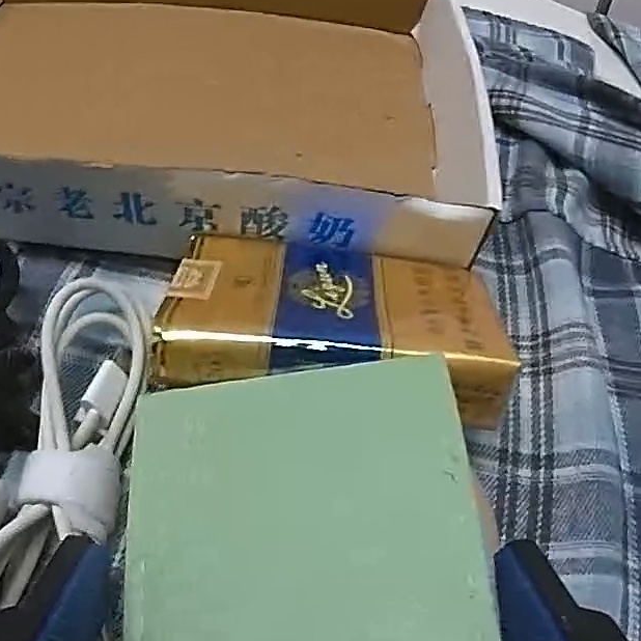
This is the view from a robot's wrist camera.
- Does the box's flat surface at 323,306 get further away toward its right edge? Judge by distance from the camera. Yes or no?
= Yes
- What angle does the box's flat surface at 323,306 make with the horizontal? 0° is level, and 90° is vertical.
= 23°
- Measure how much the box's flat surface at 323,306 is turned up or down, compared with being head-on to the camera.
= 60° up
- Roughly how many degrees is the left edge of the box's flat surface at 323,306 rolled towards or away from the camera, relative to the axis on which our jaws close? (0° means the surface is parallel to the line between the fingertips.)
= 4° towards
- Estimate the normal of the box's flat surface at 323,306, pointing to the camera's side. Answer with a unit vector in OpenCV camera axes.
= (0.09, -0.85, -0.52)
